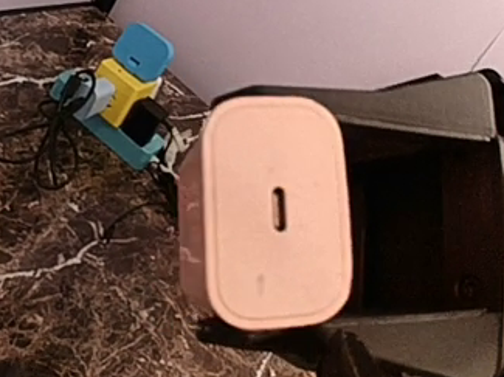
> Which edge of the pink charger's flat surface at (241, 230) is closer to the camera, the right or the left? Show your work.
Normal (right, down, forward): x=0.20, y=-0.14, z=-0.97
Result: left
